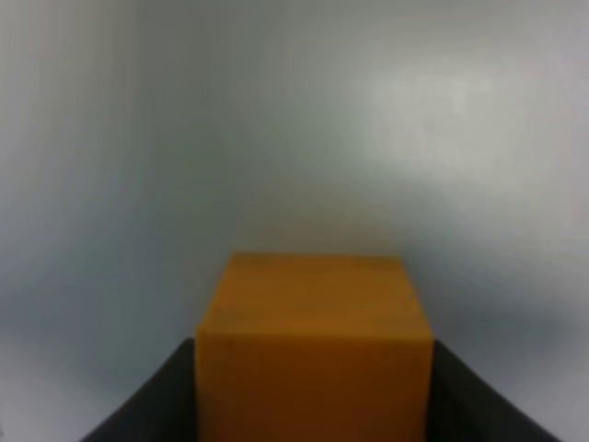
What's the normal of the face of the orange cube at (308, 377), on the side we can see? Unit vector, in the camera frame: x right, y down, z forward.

(0.05, 0.21, -0.98)

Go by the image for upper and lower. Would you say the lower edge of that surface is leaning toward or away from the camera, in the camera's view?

away

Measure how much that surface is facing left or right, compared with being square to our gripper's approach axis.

3 deg right

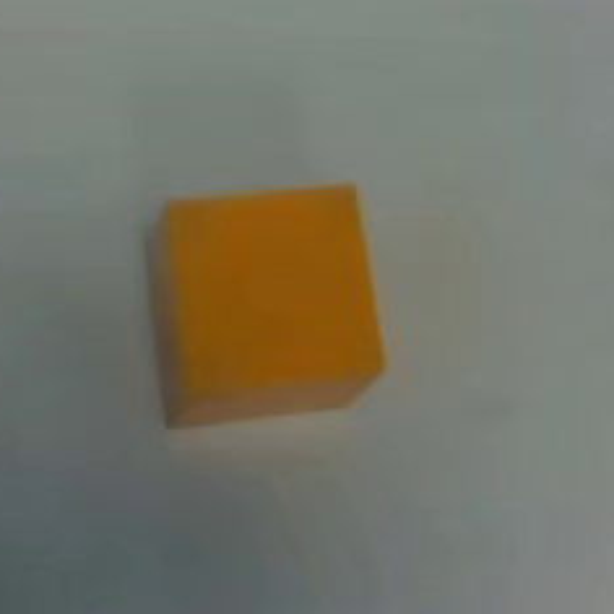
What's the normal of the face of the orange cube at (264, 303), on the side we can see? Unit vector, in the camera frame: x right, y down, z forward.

(0.14, -0.26, -0.95)

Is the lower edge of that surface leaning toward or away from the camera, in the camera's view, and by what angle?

15 deg toward

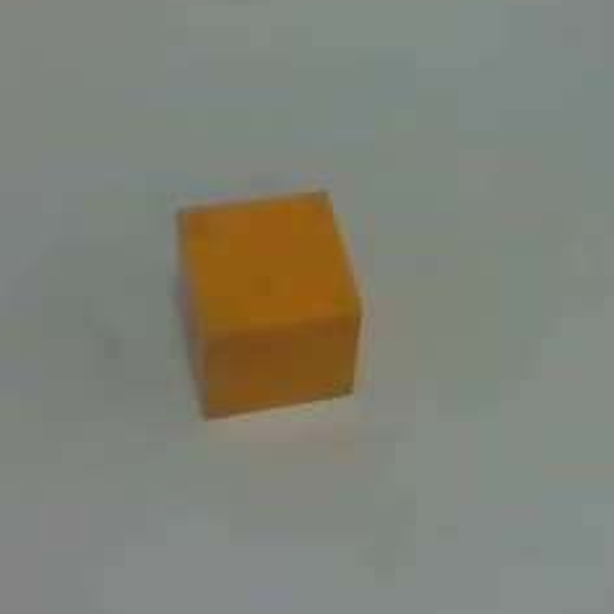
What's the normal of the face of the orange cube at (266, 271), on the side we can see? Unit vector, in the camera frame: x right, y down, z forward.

(0.02, -0.58, -0.82)

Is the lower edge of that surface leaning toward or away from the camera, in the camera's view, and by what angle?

36 deg toward

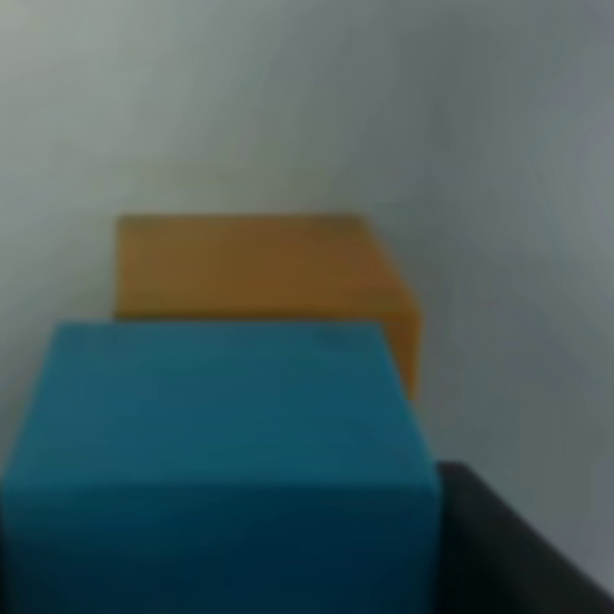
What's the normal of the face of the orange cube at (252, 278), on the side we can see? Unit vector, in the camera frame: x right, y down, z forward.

(0.08, -0.90, -0.42)

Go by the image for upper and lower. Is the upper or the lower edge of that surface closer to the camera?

lower

